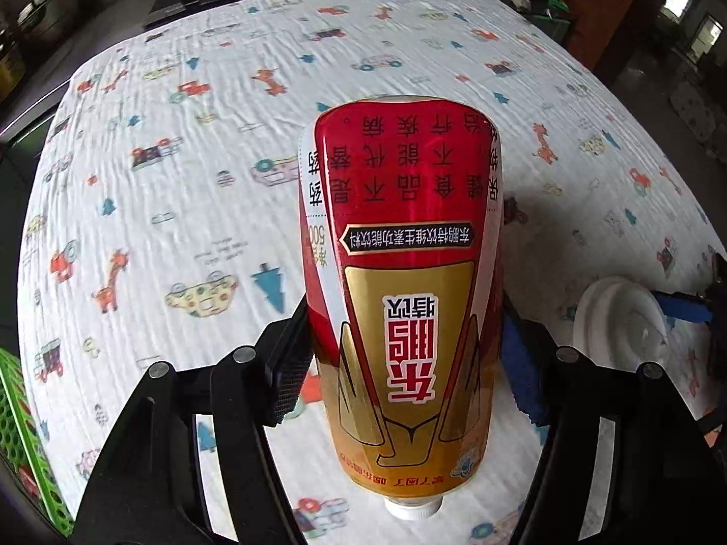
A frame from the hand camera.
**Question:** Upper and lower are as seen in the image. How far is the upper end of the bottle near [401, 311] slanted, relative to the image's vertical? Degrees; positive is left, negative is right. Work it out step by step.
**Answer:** Ends: upper [397, 97]; lower [407, 519]
Result: 1

